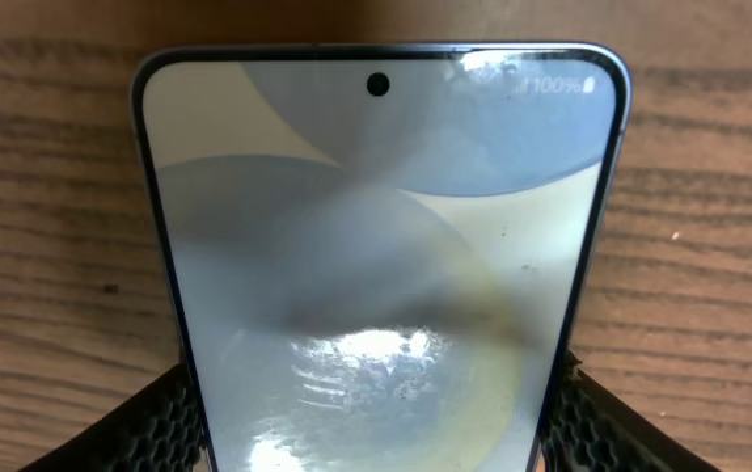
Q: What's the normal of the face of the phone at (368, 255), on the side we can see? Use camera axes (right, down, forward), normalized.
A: [0.03, 0.41, -0.91]
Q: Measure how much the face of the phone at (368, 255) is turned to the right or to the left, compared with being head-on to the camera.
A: To the right by 1 deg
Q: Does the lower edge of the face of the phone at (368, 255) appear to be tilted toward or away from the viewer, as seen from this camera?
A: Away from the viewer
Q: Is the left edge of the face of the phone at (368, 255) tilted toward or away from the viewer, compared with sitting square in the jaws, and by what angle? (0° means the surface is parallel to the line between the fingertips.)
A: Away from the viewer by 1 deg
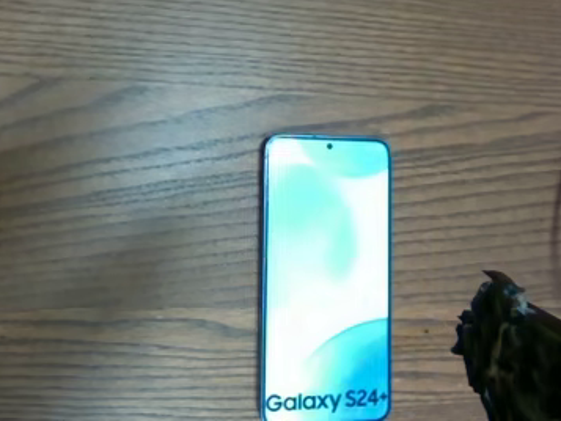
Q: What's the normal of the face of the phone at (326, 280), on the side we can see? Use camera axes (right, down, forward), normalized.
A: [0.33, 0.07, -0.94]
